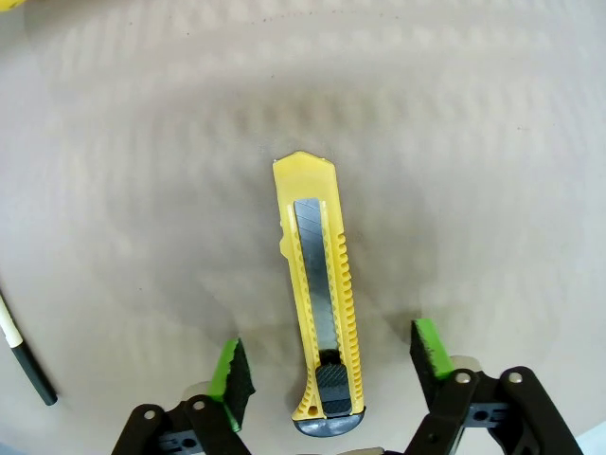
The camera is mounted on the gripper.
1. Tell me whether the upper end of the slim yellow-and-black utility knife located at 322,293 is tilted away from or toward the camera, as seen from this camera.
toward the camera
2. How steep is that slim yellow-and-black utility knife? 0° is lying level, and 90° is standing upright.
2 degrees
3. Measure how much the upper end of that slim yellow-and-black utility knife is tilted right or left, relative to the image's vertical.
8 degrees left
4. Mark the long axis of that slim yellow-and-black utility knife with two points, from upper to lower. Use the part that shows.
301,151 and 340,435
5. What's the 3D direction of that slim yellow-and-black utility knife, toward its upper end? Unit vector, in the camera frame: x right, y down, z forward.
(-0.14, -0.96, -0.26)
